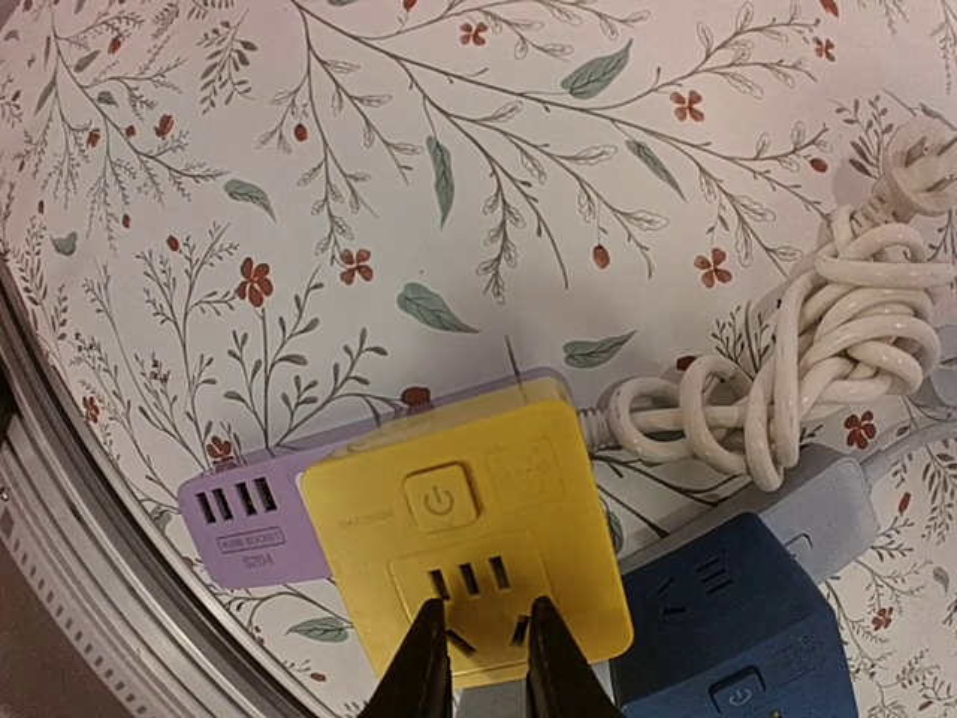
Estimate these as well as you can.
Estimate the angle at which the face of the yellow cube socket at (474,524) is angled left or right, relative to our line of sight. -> 5 deg left.
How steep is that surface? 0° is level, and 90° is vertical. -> 5 deg.
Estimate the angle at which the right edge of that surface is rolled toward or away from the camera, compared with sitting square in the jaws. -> 4 deg toward.
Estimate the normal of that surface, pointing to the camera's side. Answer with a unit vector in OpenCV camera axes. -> (-0.07, 0.03, -1.00)
